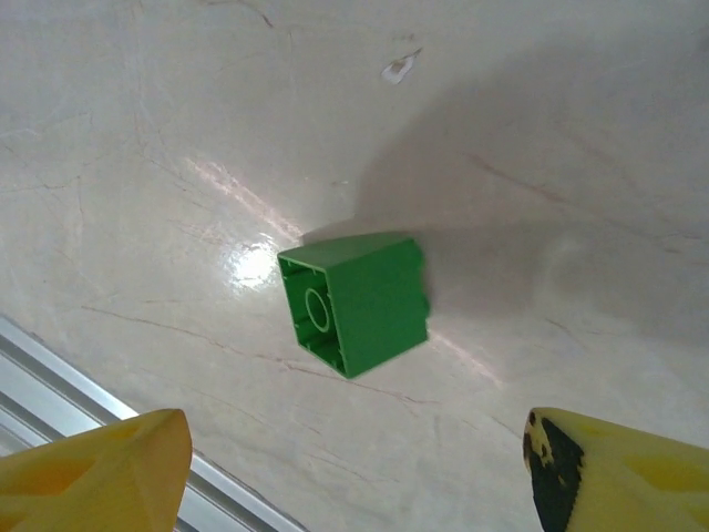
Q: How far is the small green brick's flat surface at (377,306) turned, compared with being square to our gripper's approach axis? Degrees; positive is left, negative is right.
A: -31
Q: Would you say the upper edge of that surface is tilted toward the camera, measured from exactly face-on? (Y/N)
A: Y
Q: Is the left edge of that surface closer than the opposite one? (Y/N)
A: Y
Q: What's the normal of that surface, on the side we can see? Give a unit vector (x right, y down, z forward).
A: x=0.50, y=0.12, z=-0.86
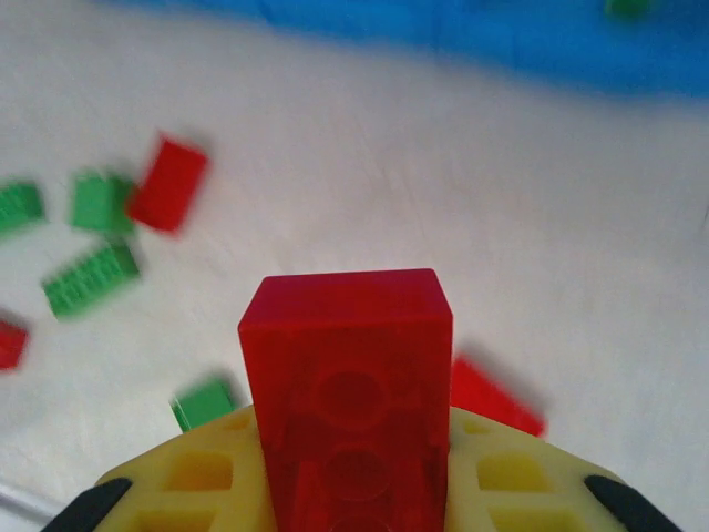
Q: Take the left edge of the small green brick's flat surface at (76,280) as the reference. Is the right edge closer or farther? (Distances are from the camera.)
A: Closer
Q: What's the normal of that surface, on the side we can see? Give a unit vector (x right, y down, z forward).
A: x=-0.13, y=0.02, z=-0.99
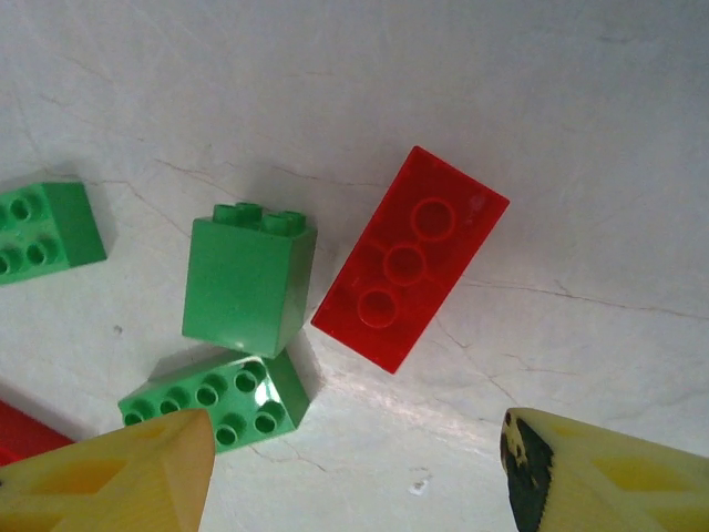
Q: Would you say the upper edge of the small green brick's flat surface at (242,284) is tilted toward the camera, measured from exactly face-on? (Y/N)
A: Y
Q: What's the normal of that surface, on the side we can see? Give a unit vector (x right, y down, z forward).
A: x=-0.10, y=0.15, z=-0.98
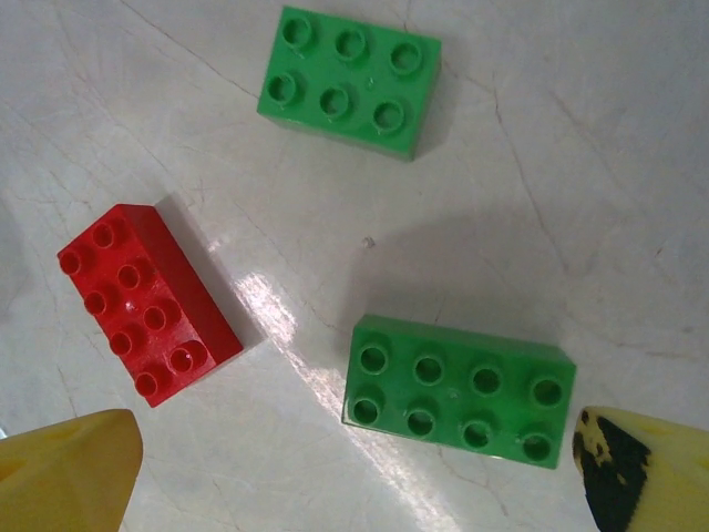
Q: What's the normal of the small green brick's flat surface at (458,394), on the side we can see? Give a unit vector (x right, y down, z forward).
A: x=-0.21, y=0.09, z=-0.97
